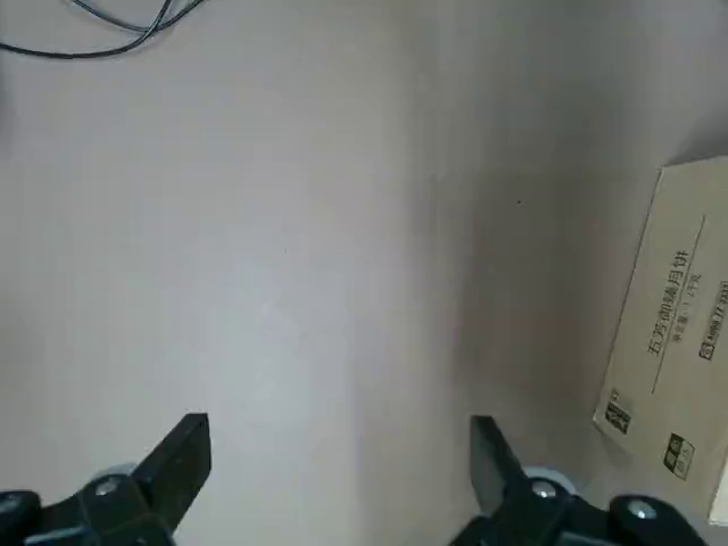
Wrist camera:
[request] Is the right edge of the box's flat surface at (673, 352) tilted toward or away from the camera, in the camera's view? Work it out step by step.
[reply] Normal (right, down, forward): (-0.98, -0.19, 0.07)
Result: Toward the camera
